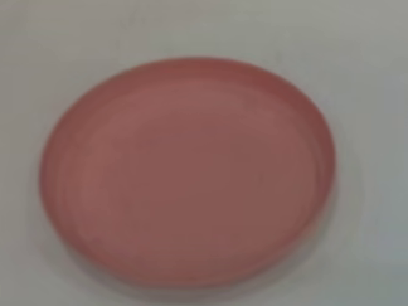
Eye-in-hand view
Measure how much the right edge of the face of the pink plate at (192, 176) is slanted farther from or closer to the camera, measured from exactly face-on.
8 deg closer
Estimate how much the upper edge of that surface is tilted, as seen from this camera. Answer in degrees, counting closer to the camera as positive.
-40
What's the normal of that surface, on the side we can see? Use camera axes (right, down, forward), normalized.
(-0.09, -0.66, -0.75)
